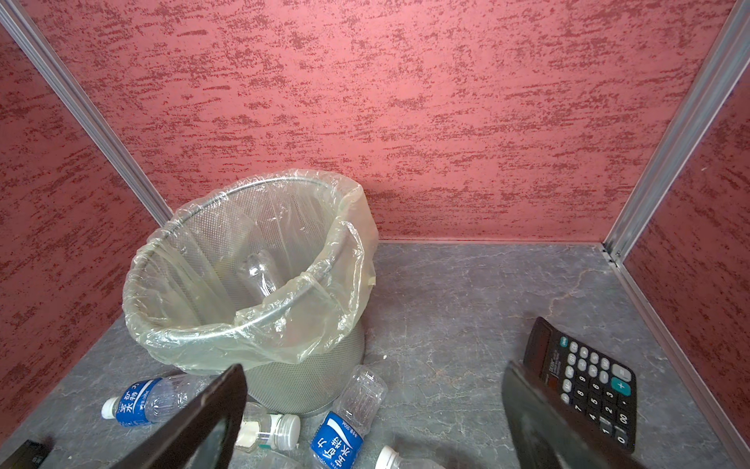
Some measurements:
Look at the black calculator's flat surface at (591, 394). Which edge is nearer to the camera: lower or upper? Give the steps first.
Normal (right, down, forward): (-0.03, -0.68, -0.73)
Result: lower

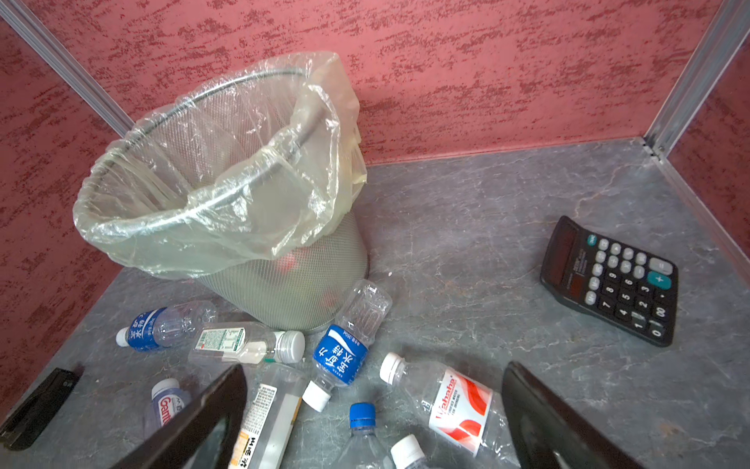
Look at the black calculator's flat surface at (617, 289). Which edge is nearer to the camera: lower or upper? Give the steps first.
Normal (right, down, forward): (-0.12, -0.55, -0.82)
Result: lower

